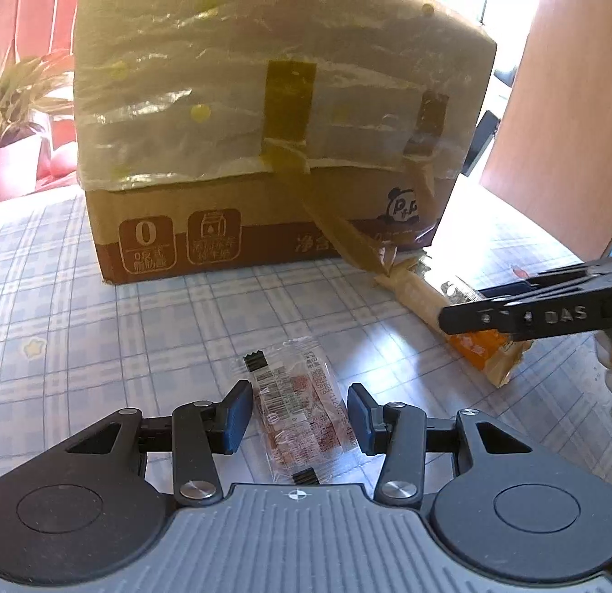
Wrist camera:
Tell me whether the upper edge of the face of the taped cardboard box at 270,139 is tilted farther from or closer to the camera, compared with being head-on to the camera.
Closer.
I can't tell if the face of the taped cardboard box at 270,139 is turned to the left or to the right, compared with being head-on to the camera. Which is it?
Right.
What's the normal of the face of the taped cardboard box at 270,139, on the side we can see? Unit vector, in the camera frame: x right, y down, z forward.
[0.39, 0.68, -0.63]
